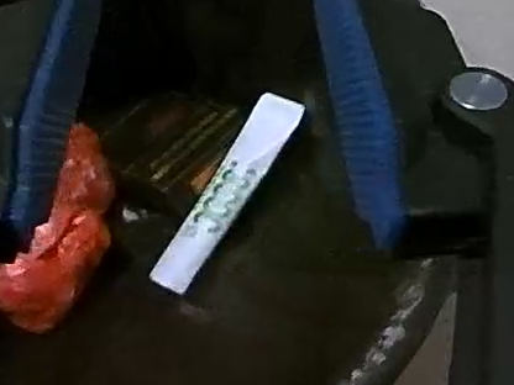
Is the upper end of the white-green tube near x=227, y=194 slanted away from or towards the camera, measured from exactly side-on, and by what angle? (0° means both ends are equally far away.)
Away by 6 degrees.
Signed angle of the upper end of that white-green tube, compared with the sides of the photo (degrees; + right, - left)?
33
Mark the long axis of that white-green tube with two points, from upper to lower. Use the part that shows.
x=289, y=97 and x=163, y=288
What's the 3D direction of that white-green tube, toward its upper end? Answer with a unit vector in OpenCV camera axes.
(0.51, -0.85, 0.13)
